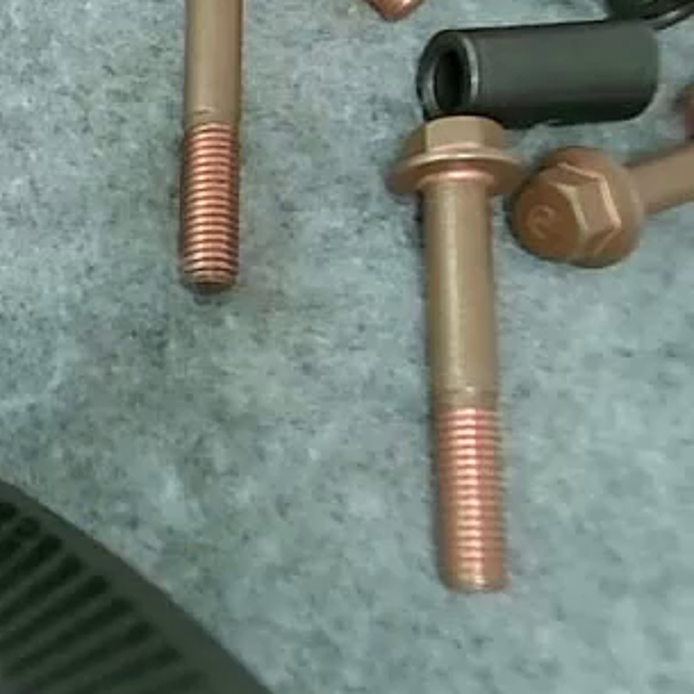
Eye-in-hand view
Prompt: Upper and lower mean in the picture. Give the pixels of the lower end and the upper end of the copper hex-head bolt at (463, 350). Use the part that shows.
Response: (474, 591) and (451, 117)

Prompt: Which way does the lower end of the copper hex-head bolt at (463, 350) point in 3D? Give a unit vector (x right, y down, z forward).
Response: (0.01, 0.97, -0.23)

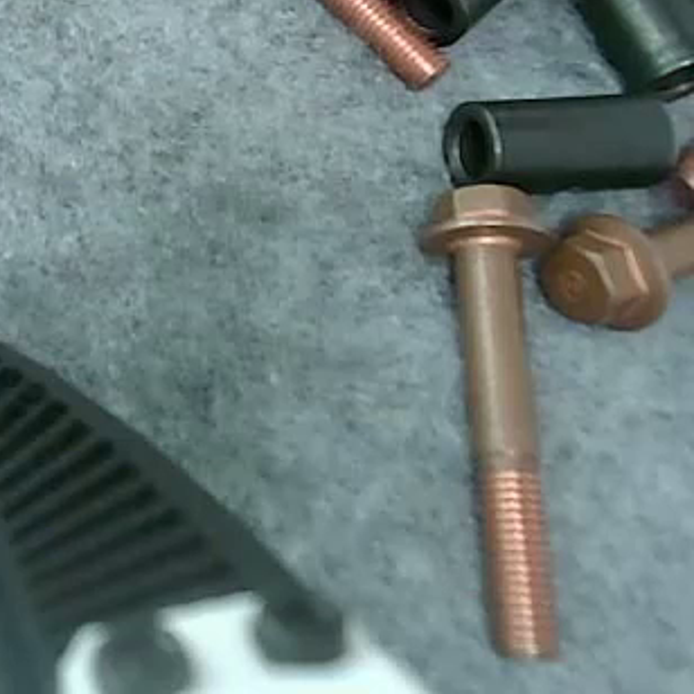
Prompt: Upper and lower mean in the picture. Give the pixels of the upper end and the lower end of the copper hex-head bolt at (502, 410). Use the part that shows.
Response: (478, 185) and (526, 659)

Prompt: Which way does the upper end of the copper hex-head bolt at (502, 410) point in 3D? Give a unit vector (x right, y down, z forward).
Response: (-0.01, -0.97, 0.25)

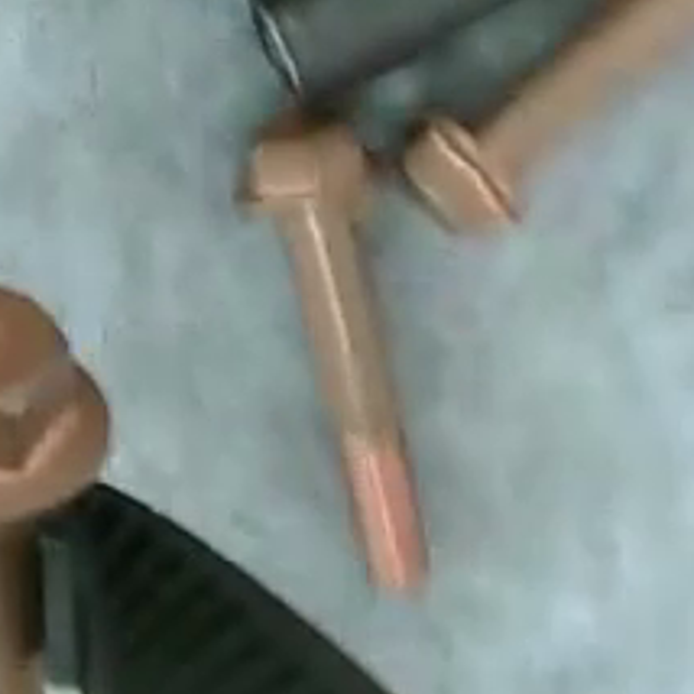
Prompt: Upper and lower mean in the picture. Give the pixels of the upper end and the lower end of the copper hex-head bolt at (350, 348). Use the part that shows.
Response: (298, 116) and (404, 590)

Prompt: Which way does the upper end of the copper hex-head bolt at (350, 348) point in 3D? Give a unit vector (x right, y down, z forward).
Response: (-0.18, -0.83, -0.53)

